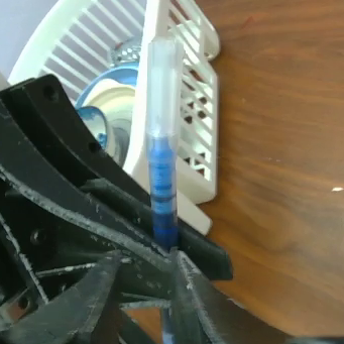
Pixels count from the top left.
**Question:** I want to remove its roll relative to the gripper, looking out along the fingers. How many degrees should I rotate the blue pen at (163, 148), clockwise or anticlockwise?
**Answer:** Turn it clockwise by 2 degrees.

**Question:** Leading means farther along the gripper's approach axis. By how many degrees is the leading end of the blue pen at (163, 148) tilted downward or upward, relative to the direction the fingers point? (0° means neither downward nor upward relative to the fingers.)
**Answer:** Up by 72 degrees.

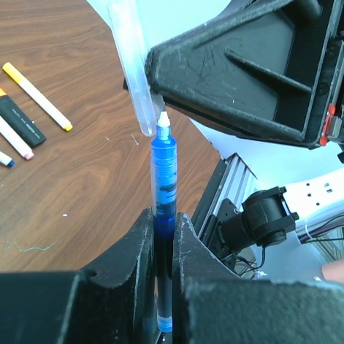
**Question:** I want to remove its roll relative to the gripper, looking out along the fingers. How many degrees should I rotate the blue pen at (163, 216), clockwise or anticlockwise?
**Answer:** Turn it anticlockwise by 1 degree.

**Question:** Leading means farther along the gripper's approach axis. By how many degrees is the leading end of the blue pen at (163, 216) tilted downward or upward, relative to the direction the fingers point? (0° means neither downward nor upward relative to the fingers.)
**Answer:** Up by 63 degrees.

